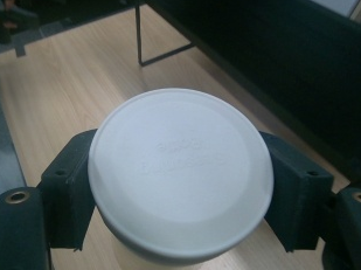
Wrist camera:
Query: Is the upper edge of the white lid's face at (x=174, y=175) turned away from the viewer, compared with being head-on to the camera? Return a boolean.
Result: true
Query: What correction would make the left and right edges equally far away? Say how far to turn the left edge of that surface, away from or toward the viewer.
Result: turn it away from the viewer by 5 deg
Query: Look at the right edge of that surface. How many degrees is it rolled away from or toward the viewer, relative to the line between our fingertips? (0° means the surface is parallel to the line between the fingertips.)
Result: 0 deg
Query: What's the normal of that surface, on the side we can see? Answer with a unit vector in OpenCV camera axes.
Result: [0.10, -0.56, -0.83]
